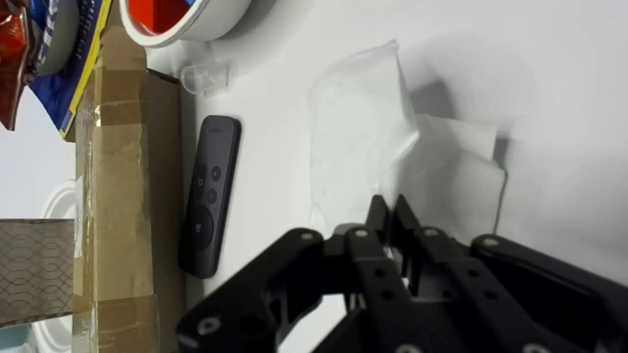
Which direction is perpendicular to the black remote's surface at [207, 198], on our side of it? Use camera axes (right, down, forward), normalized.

x=-0.59, y=-0.09, z=-0.81

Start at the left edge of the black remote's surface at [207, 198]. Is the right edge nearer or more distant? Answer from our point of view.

Nearer.

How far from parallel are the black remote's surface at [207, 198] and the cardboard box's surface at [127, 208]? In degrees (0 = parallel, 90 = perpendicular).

44°.

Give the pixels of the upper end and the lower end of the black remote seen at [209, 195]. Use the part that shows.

[222, 115] and [195, 277]

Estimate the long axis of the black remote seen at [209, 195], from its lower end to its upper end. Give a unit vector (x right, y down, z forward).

x=0.16, y=-0.99, z=0.00

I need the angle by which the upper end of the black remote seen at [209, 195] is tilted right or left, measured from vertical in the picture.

Right by 9°.

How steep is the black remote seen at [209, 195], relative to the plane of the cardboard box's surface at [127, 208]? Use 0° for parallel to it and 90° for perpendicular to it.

12°.

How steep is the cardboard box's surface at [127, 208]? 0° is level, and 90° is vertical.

45°.

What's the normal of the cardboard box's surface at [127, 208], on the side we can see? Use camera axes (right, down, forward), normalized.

x=0.13, y=-0.18, z=-0.97

